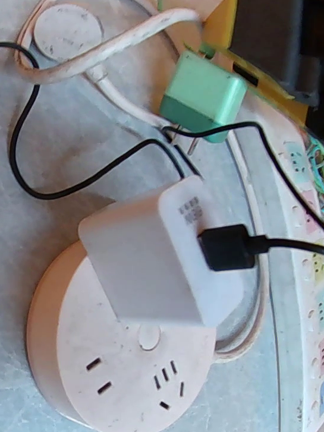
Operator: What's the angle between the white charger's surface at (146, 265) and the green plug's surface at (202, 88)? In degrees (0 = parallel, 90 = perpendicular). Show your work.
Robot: Normal (right, down, forward): [-0.58, 0.38, -0.72]
Other normal: [-0.12, 0.07, -0.99]
Result: 36°
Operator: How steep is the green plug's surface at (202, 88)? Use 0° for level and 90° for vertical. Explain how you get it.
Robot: Normal (right, down, forward): [-0.12, 0.07, -0.99]
Up: [0.70, -0.16, -0.70]
Result: 54°
